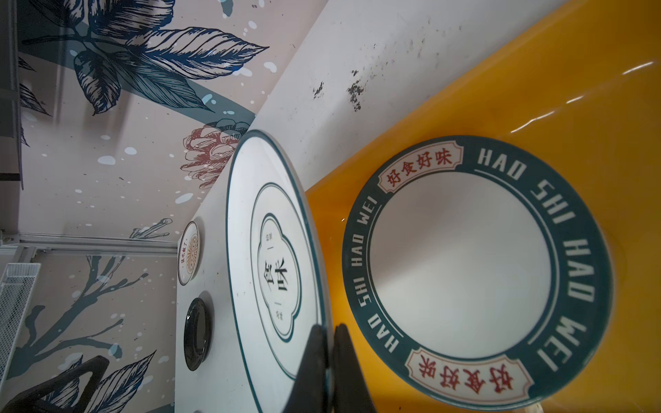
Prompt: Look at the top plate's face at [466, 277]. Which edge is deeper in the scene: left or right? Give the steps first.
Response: Normal (right, down, forward): x=-0.70, y=-0.19, z=-0.69
Result: The left edge

